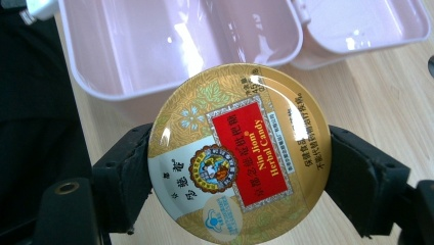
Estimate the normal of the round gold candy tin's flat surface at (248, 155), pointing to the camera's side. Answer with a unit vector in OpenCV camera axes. x=0.04, y=0.02, z=-1.00
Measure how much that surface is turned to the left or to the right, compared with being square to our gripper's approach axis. to the right by 2°
